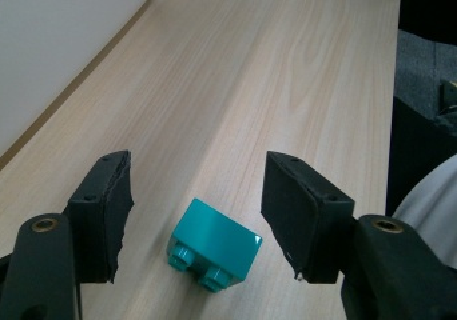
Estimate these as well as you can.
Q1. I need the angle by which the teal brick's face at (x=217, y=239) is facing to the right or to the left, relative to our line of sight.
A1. 13 deg right

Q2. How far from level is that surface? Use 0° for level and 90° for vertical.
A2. 1 deg

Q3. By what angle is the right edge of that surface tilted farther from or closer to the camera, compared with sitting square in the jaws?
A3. 5 deg farther

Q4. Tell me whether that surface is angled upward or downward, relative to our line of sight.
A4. Up

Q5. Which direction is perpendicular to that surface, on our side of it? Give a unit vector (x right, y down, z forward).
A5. [0.24, -0.49, -0.84]

